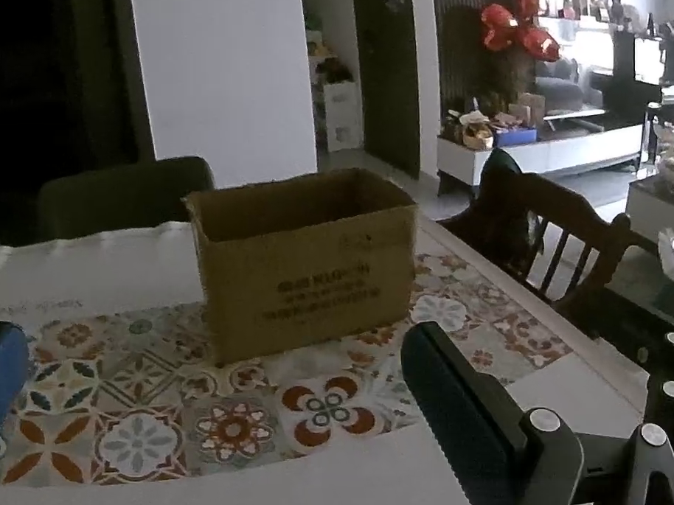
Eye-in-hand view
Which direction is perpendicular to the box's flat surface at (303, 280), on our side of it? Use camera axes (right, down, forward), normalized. (0.38, 0.45, -0.81)
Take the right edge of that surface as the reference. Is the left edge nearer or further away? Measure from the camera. nearer
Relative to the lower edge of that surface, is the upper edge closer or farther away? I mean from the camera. closer
